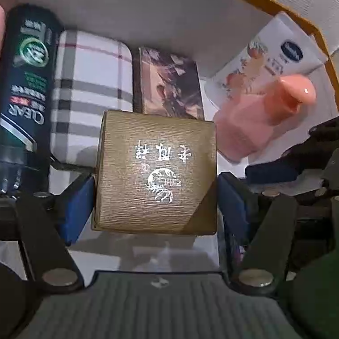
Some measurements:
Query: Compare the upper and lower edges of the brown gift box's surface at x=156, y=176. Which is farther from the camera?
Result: The upper edge
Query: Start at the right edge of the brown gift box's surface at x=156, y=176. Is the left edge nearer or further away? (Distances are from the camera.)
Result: Nearer
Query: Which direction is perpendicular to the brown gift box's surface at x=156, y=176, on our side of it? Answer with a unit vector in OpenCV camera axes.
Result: [0.24, -0.18, -0.95]
